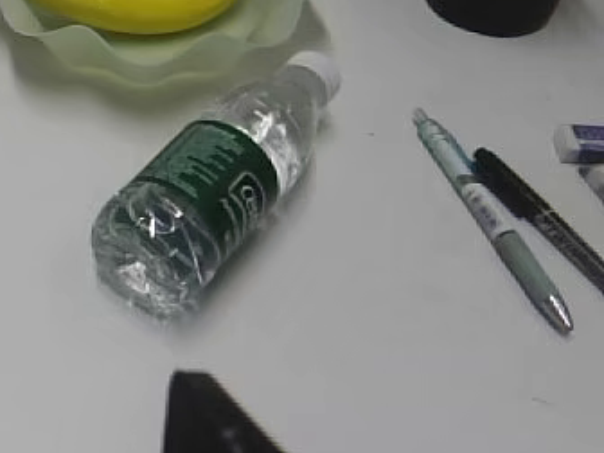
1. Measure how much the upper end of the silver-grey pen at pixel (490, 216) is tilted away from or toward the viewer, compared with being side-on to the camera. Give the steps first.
Ends: upper (417, 109); lower (569, 332)
Axis, lower to upper (right, down, forward): x=-0.34, y=-0.74, z=0.58
Result: 32° away
